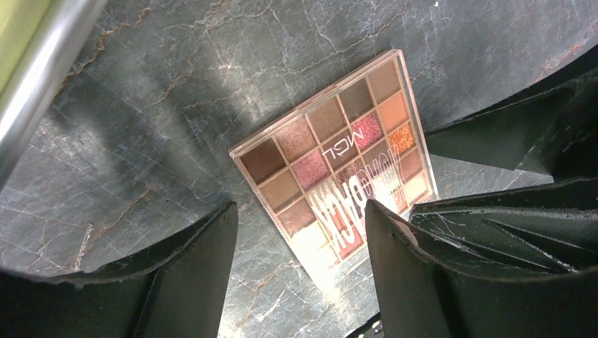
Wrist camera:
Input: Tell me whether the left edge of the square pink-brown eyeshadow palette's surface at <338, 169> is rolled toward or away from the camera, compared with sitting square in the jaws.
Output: Toward
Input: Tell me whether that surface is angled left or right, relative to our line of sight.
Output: Right
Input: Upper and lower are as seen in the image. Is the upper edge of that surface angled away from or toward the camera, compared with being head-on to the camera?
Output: Toward
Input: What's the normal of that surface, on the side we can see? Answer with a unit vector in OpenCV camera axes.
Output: (0.43, 0.31, -0.85)
